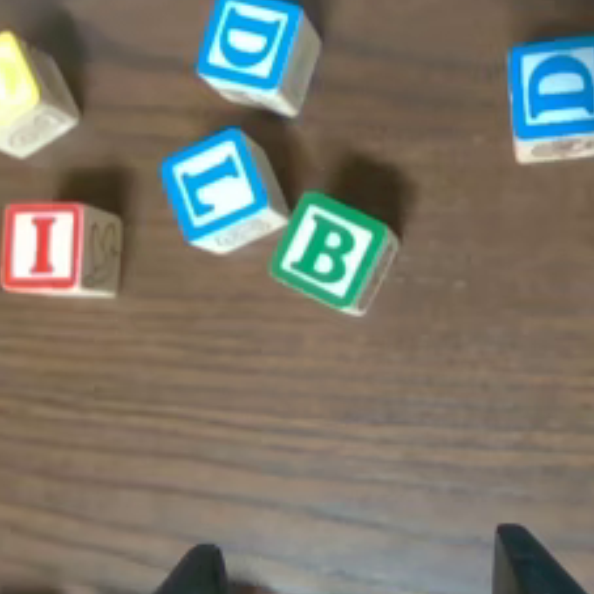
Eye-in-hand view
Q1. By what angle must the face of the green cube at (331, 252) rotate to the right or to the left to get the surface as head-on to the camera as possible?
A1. Turn it right by 12 degrees

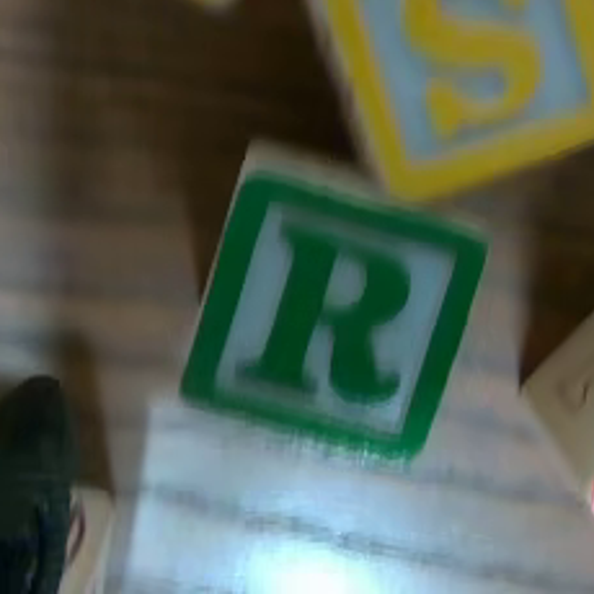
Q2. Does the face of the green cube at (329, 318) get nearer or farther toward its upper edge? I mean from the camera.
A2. Nearer

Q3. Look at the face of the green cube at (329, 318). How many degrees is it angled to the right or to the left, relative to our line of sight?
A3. Right by 4 degrees

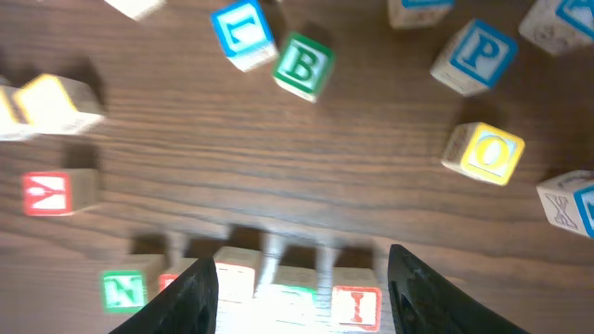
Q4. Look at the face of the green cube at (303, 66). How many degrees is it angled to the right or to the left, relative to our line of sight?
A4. Left by 1 degree

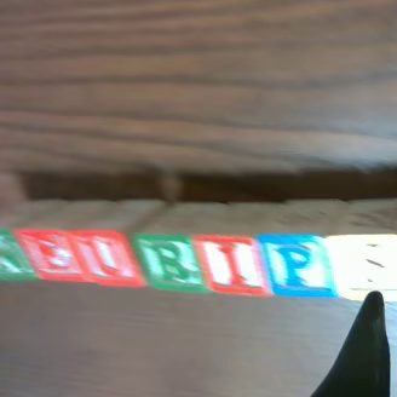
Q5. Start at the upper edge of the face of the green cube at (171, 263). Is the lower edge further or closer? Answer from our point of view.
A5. Further

